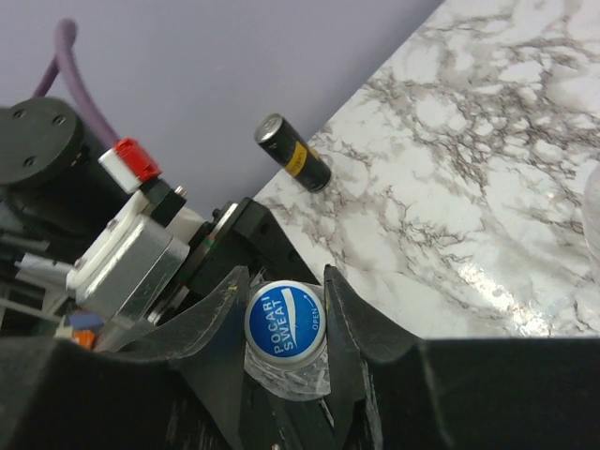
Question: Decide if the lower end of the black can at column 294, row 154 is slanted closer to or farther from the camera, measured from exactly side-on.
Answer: farther from the camera

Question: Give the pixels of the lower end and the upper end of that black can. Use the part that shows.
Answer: column 324, row 187 and column 263, row 121

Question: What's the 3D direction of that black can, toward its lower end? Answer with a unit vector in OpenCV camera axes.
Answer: x=0.57, y=0.50, z=0.66

